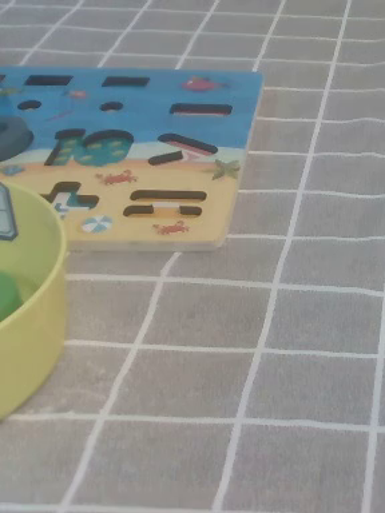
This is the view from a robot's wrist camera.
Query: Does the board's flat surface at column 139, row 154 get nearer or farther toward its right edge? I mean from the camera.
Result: nearer
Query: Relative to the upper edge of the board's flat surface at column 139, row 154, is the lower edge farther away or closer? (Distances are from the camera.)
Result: closer
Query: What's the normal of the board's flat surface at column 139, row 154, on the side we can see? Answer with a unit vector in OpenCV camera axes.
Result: x=-0.19, y=-0.79, z=-0.58
